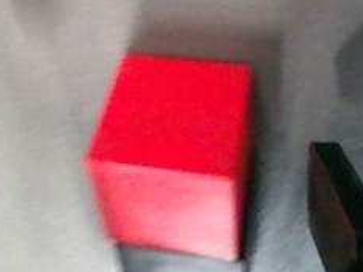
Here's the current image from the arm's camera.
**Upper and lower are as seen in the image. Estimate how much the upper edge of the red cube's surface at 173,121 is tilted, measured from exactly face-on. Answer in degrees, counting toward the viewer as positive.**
-40

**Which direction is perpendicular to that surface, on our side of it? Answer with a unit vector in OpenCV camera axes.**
x=-0.02, y=-0.62, z=-0.78

